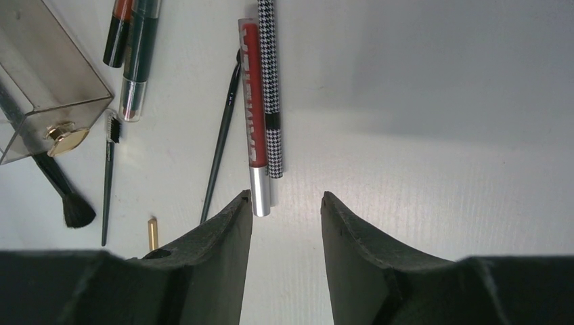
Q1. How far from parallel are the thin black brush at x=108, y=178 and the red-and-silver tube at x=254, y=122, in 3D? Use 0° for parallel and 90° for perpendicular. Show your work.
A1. Ends: upper x=114, y=113; lower x=103, y=246
Axis, lower to upper (right, down, forward): (0.37, -0.78, -0.51)
Other ends: upper x=247, y=19; lower x=262, y=216
Other axis, lower to upper: (-0.04, -0.94, -0.35)
Result: 27°

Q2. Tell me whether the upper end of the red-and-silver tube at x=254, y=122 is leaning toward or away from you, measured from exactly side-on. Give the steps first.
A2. Ends: upper x=247, y=19; lower x=262, y=216
Axis, lower to upper (right, down, forward): (-0.04, -0.94, -0.35)
Result: Toward

